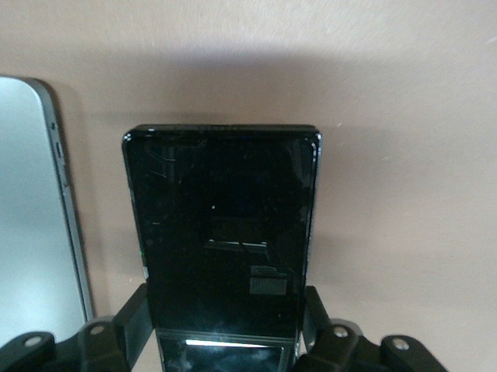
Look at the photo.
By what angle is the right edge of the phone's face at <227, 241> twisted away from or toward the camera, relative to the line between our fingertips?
4° toward the camera
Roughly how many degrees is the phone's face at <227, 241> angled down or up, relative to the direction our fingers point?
15° down
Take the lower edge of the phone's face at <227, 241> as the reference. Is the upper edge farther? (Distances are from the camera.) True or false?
False
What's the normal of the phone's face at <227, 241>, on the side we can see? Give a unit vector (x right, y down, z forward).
x=-0.06, y=0.36, z=-0.93
